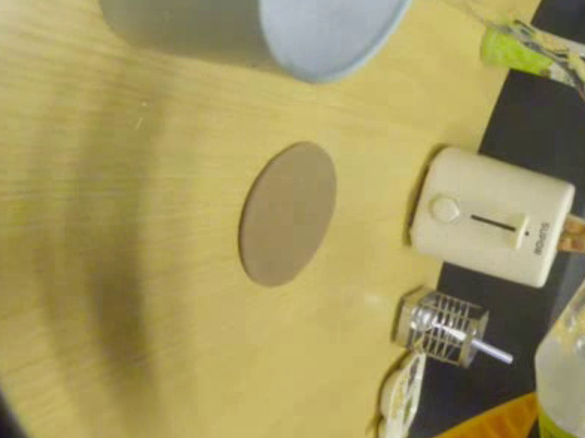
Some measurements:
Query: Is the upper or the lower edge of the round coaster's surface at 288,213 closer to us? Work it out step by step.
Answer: Normal (right, down, forward): x=0.79, y=0.33, z=-0.52
Result: Upper.
